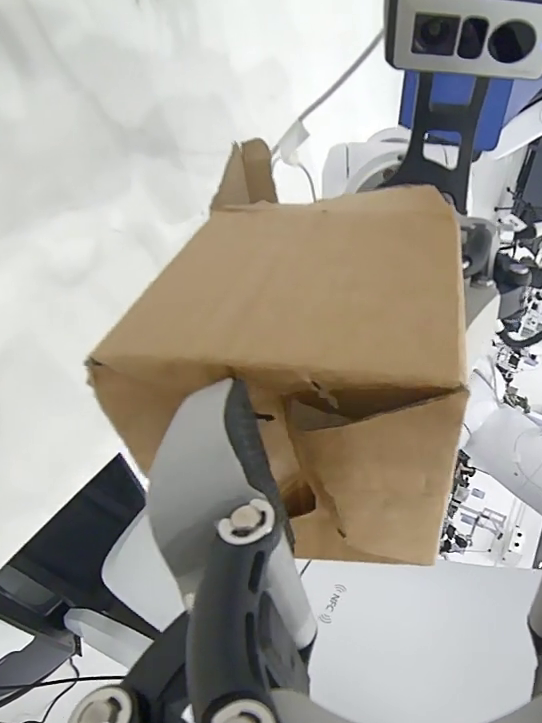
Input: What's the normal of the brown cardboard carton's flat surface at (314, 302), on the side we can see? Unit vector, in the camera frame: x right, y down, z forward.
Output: (-0.23, -0.74, -0.63)
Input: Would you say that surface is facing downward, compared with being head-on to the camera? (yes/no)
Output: no
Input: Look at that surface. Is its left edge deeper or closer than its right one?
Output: deeper
